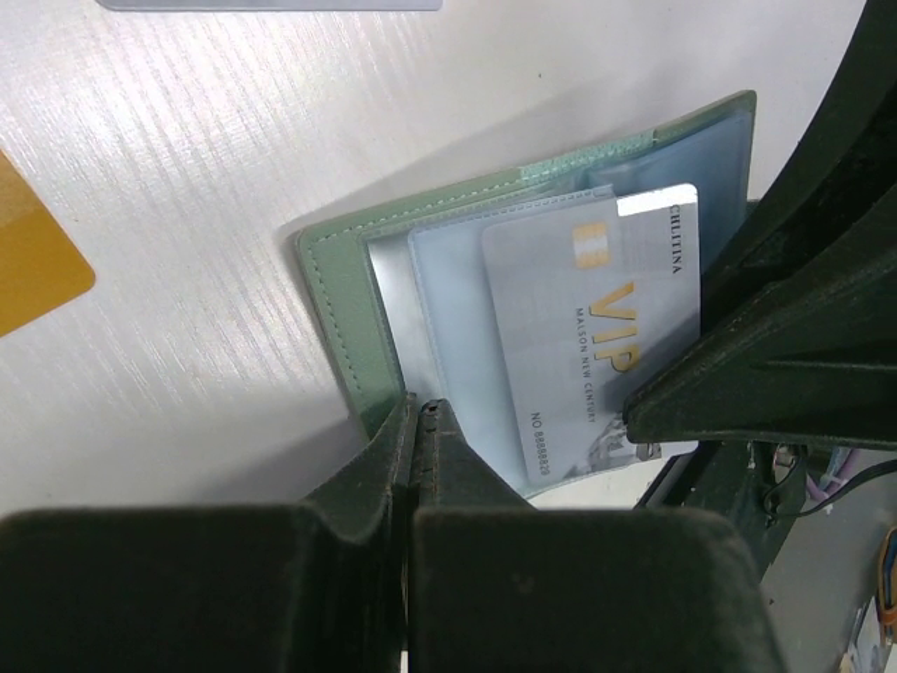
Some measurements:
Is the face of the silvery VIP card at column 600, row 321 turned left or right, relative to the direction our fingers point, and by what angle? 4 degrees right.
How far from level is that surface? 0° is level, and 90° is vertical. 41 degrees.
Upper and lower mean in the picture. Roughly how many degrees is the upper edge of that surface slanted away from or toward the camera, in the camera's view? 25 degrees toward.
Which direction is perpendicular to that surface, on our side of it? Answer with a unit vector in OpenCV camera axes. [0.05, 0.43, -0.90]
